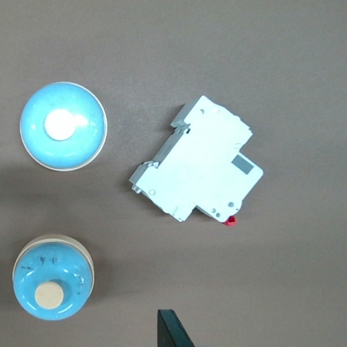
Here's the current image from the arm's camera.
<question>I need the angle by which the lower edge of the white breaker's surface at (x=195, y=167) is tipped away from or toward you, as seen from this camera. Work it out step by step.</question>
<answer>Normal (right, down, forward): (0.26, 0.06, -0.96)
Result: 3° away from me.</answer>
